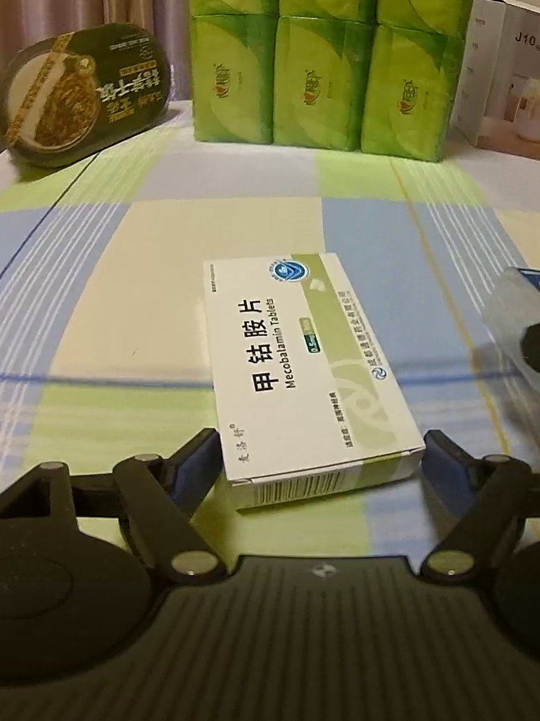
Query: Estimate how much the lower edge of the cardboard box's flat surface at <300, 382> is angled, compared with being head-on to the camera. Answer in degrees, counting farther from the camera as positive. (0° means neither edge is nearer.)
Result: -39
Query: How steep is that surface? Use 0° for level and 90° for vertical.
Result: 1°
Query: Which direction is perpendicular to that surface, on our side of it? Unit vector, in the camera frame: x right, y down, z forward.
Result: [0.01, -0.67, -0.75]
